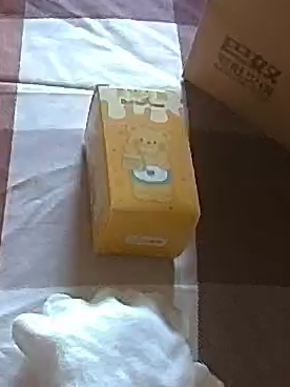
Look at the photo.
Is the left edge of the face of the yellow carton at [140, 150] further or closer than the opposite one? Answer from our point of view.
Closer
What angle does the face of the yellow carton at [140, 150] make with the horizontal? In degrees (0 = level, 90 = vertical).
1°
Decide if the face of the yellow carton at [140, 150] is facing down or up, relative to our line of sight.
Up
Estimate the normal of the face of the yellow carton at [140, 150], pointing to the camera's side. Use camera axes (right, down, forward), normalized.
[0.23, -0.54, -0.81]
